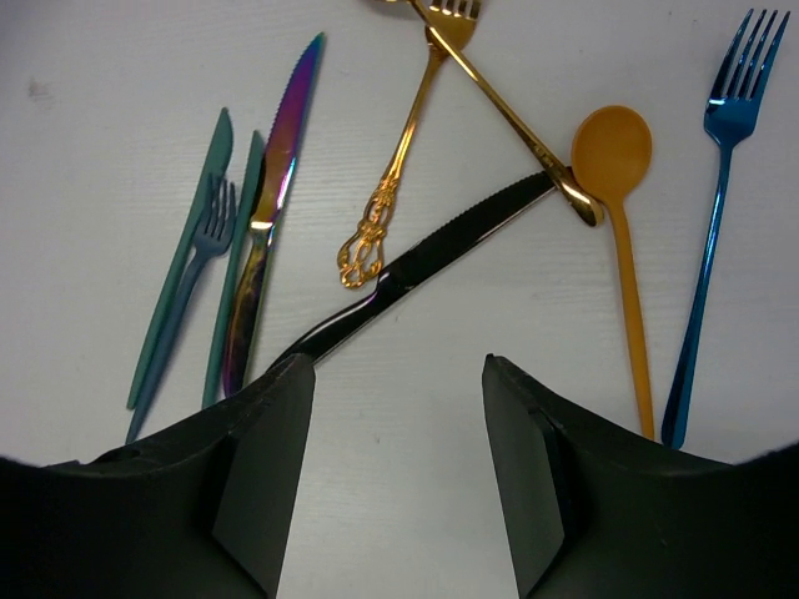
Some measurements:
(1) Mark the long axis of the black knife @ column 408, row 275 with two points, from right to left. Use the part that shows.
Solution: column 545, row 172 and column 276, row 375
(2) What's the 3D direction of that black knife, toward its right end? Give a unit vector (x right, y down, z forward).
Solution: (0.79, -0.59, -0.14)
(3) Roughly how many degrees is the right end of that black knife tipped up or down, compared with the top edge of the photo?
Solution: Up by 37 degrees.
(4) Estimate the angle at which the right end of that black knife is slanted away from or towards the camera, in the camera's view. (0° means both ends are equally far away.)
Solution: Towards the camera by 6 degrees.
